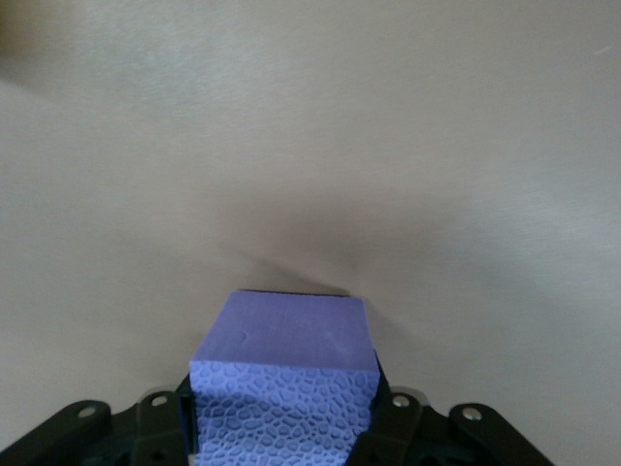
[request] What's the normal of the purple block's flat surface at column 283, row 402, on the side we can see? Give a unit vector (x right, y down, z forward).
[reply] x=-0.01, y=0.15, z=-0.99
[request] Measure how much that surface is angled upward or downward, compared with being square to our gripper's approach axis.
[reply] Downward by 4°
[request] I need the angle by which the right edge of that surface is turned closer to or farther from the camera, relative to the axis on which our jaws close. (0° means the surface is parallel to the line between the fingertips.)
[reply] 0°
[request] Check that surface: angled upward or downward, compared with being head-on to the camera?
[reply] Downward
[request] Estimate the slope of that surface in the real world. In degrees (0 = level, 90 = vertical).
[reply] 3°
